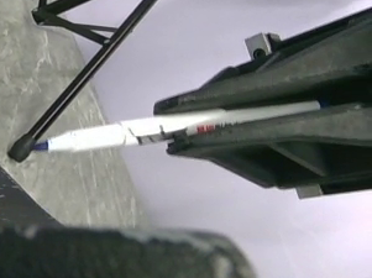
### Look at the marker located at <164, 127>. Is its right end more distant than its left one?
yes

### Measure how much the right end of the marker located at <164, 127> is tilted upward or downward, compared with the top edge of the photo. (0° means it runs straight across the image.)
upward by 9 deg

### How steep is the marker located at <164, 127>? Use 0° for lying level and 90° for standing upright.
48 deg

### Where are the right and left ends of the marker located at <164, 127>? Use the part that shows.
<319, 102> and <33, 148>

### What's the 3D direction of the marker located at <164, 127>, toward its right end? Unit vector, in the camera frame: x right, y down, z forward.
[0.81, -0.16, 0.56]

